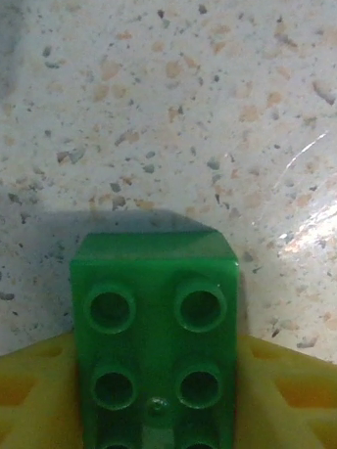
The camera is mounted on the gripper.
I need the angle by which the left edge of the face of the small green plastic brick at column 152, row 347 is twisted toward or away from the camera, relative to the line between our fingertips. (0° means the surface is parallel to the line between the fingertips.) 0°
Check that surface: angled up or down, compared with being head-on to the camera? down
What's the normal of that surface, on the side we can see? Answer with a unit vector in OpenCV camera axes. (0.02, 0.27, -0.96)
